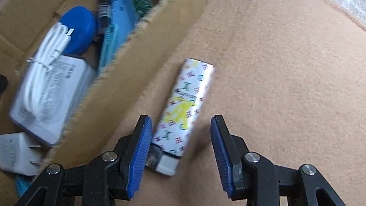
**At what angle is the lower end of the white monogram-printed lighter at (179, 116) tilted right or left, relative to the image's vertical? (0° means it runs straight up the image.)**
left by 23 deg

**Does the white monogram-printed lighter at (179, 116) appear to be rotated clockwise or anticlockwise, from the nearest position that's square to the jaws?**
clockwise

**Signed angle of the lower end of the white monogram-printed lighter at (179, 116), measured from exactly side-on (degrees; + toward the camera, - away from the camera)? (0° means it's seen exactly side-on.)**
6

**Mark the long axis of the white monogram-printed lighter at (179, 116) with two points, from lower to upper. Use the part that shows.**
(155, 171) and (202, 61)

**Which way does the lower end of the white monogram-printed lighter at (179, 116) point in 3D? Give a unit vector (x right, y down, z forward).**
x=-0.38, y=0.91, z=-0.16

